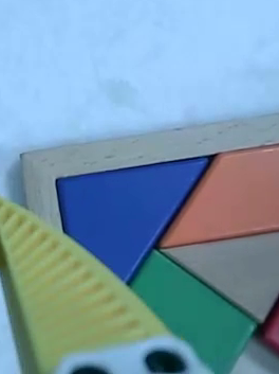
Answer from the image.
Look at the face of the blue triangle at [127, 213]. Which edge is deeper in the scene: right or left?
right

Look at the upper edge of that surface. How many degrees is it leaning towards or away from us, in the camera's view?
5° away

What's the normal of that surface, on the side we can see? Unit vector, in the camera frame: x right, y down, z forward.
x=0.22, y=-0.13, z=-0.97

